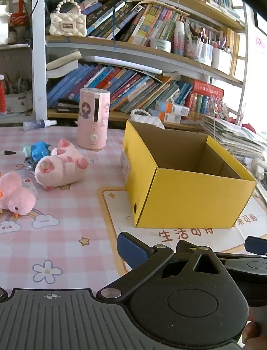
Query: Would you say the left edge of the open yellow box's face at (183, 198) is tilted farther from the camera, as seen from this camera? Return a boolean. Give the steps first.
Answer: Normal (right, down, forward): x=0.17, y=0.54, z=-0.83
Result: False
